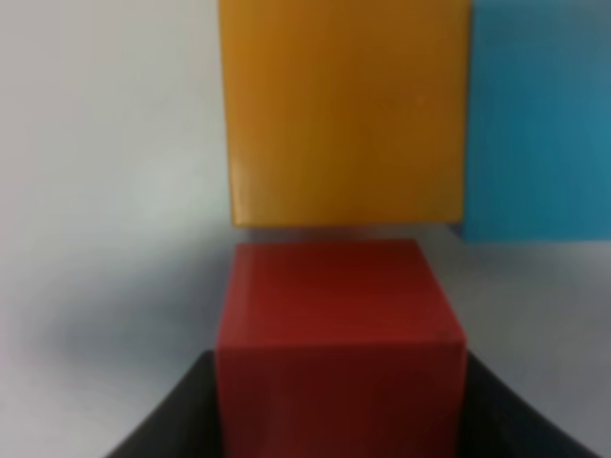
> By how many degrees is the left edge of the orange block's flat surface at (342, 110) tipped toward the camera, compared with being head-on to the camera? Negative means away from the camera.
4
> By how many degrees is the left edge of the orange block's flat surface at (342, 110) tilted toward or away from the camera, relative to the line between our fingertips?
0°
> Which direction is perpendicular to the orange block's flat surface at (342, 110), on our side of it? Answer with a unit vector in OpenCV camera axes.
[0.01, 0.16, -0.99]
